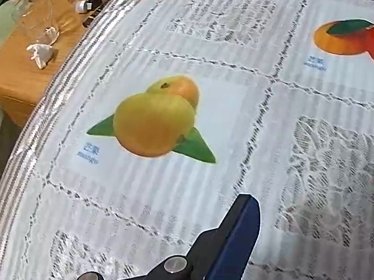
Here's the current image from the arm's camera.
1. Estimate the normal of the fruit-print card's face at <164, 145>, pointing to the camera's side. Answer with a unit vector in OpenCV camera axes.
x=-0.17, y=-0.49, z=-0.86
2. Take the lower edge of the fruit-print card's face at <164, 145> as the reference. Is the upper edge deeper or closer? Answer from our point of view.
Deeper.
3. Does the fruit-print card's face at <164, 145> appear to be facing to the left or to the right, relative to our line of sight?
Left.
